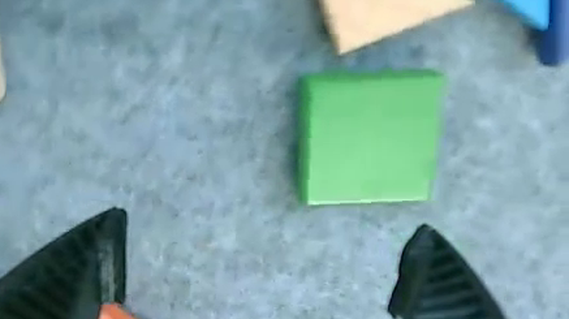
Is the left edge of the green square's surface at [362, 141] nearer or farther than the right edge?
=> nearer
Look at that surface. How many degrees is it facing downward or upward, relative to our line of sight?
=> down by 21°
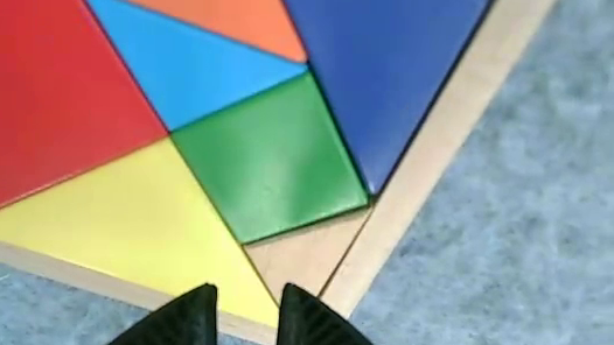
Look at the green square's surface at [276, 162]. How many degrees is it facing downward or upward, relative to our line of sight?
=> down by 30°
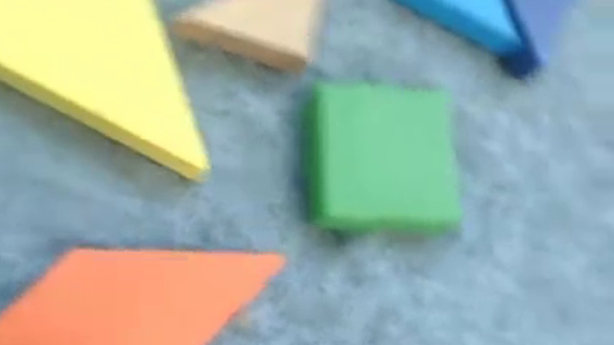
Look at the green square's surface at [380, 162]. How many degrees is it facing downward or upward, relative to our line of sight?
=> up by 25°
